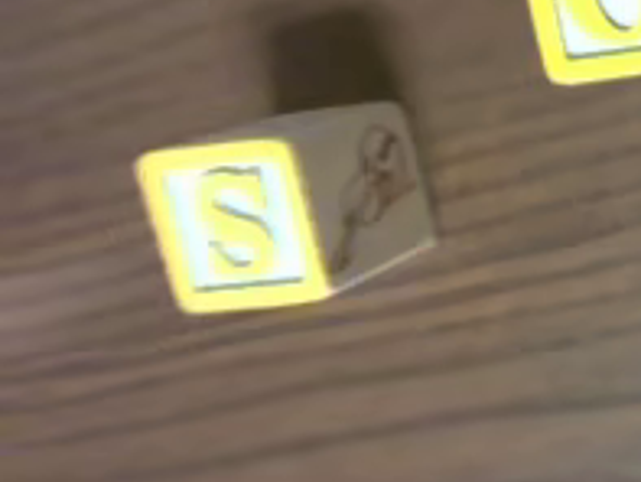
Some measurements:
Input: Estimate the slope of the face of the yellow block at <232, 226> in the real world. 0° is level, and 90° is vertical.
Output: 3 degrees.
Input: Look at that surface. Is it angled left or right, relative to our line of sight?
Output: Left.
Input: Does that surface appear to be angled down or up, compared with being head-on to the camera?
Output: Down.
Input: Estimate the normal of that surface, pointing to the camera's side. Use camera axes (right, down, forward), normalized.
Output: [-0.60, 0.33, -0.73]
